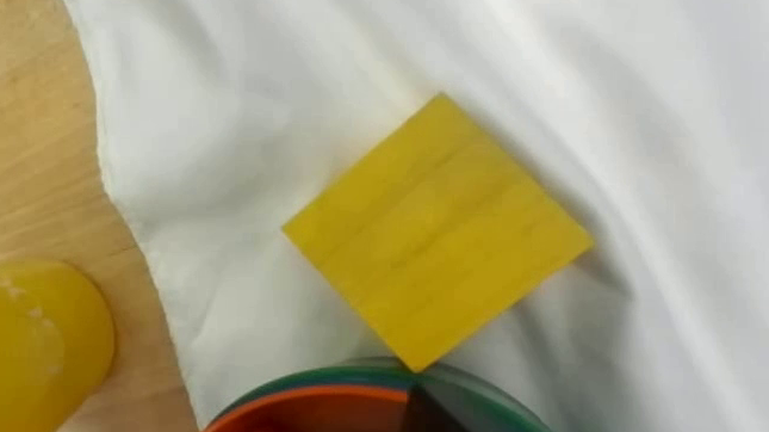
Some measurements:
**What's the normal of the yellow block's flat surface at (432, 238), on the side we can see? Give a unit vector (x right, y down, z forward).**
(-0.01, -0.08, -1.00)

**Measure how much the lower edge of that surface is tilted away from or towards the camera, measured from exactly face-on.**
Towards by 3 degrees

